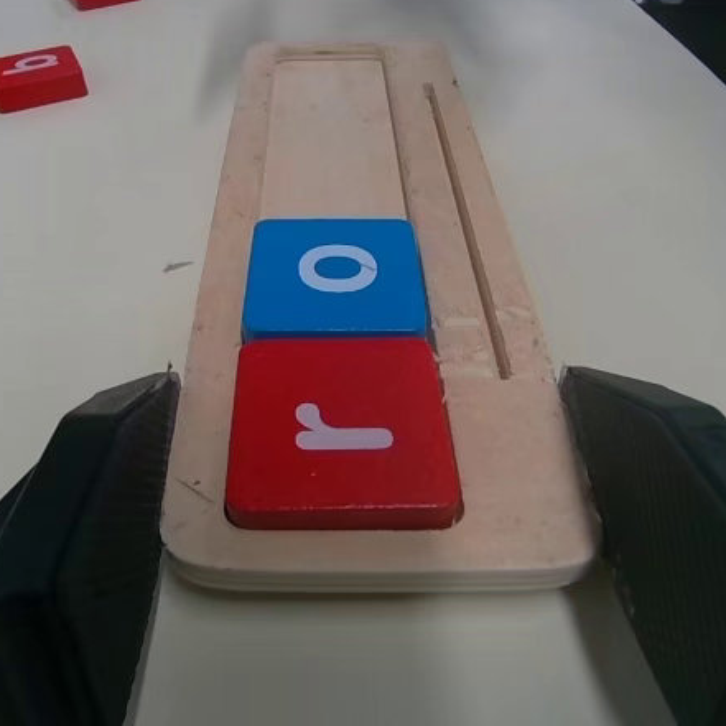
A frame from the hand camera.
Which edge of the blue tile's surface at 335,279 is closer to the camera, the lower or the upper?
Lower.
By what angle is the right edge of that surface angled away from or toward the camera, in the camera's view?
Toward by 3°.
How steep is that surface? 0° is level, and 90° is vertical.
1°.
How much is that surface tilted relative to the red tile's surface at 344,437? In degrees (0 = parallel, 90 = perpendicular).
1°.
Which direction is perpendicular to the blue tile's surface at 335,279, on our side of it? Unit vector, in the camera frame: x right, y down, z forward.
x=0.00, y=-0.69, z=-0.73
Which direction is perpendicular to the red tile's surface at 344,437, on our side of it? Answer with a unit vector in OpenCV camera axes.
x=0.01, y=-0.69, z=-0.72
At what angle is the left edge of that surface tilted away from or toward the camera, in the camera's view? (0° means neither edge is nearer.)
0°.
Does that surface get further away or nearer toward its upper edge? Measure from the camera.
Further away.
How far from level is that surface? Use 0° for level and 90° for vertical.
1°.
